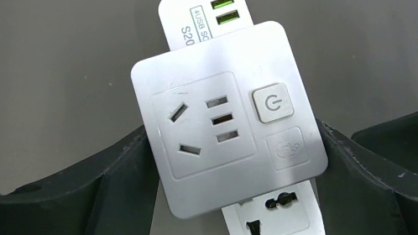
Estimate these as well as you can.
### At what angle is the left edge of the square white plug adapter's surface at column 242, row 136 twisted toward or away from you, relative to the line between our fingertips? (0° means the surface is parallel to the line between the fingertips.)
Toward by 3°

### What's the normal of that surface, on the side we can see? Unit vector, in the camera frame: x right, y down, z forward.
[-0.05, -0.03, -1.00]

